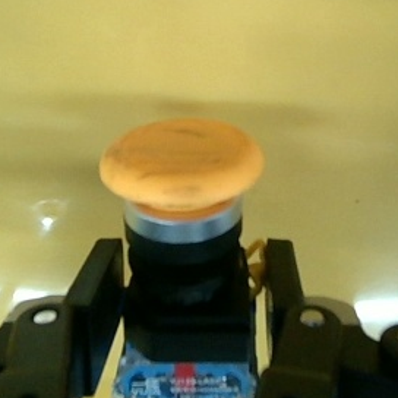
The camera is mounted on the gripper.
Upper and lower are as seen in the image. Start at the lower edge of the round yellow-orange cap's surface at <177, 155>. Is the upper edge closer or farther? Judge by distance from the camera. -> farther
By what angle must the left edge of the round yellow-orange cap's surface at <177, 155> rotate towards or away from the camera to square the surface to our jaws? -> turn it 2° away from the camera
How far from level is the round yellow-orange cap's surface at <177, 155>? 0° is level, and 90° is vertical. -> 87°
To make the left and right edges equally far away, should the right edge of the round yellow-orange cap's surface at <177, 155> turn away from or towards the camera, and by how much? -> turn it 3° away from the camera
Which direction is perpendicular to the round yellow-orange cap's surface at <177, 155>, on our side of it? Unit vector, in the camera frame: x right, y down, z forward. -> [-0.02, -0.74, -0.67]
